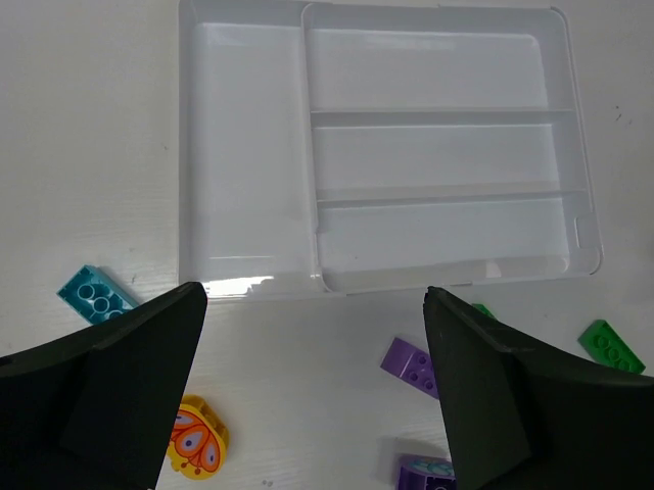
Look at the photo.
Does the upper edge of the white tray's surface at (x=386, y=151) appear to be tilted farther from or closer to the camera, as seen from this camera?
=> farther
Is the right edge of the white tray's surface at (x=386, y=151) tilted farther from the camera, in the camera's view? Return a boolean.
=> true
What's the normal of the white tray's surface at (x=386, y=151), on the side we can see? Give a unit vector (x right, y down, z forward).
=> x=0.14, y=-0.11, z=-0.98
